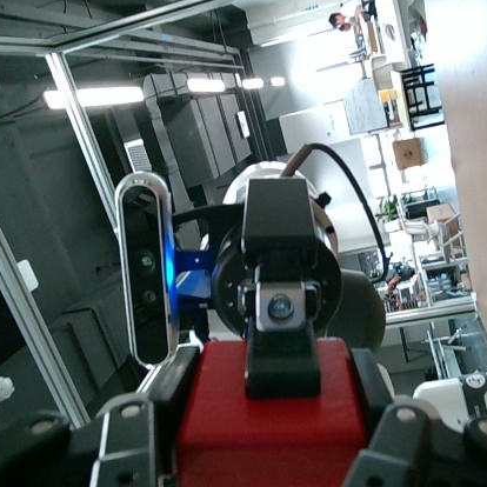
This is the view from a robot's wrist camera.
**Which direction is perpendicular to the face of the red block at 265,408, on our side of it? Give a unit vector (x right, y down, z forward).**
x=-0.04, y=-0.91, z=-0.42

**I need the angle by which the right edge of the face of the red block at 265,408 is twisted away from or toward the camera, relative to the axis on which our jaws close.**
1° away

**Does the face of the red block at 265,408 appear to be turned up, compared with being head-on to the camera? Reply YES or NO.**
YES

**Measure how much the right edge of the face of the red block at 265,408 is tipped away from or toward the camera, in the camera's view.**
3° toward

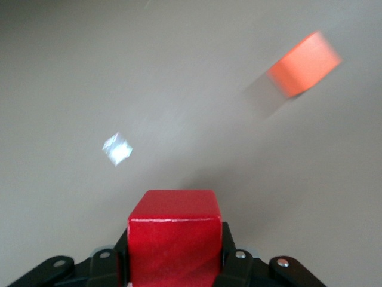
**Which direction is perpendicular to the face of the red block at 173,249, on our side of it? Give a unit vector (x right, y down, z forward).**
x=0.00, y=0.07, z=-1.00

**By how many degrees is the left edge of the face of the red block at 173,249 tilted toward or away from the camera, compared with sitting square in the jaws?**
0°

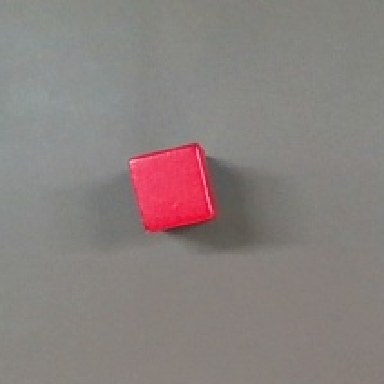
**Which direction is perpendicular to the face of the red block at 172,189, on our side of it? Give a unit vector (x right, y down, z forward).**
x=-0.20, y=0.15, z=-0.97

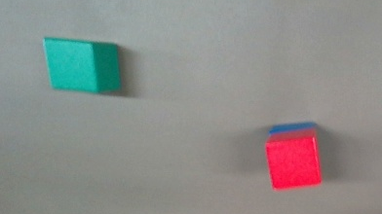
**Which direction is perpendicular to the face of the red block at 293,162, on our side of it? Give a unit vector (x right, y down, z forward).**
x=-0.29, y=0.13, z=-0.95

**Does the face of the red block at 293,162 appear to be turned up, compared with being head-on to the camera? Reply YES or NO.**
NO

